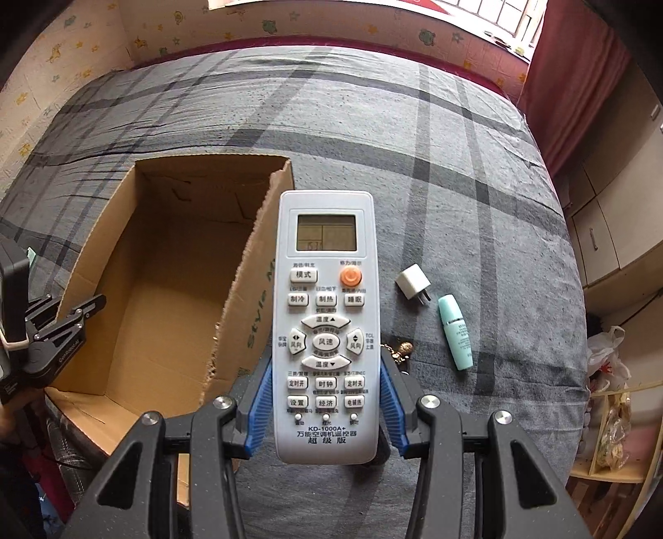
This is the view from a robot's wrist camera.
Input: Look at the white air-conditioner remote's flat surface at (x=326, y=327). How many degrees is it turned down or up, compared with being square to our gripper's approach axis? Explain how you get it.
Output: Normal (right, down, forward): [0.03, -0.27, -0.96]
Fingers: [-0.02, -0.19, 0.98]
Result: 26° up.
